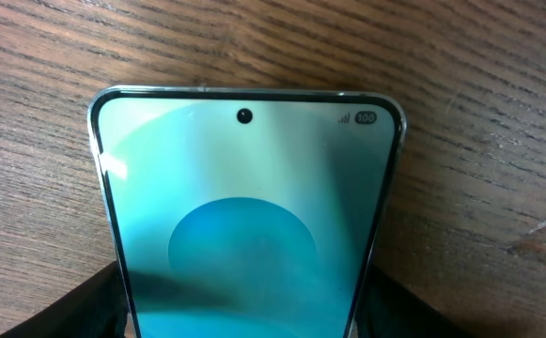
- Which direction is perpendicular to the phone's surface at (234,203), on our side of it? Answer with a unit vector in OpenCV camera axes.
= (0.07, 0.39, -0.92)
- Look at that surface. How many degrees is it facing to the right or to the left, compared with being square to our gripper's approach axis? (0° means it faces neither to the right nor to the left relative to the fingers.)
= 0 deg
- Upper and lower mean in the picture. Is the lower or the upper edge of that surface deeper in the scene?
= lower
